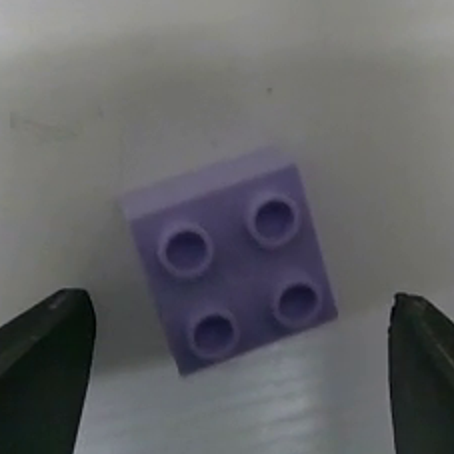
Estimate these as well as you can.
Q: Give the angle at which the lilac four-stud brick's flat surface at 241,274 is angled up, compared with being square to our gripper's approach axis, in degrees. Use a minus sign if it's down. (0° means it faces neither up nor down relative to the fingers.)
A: 39
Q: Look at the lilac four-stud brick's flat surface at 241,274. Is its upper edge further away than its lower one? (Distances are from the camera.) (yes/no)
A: No
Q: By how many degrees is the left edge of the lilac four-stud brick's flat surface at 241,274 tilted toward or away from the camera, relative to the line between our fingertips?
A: 12° toward the camera
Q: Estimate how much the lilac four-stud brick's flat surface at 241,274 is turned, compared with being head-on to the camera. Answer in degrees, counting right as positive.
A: 11
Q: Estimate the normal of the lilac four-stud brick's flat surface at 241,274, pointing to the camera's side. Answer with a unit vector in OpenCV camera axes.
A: [0.17, 0.19, -0.97]
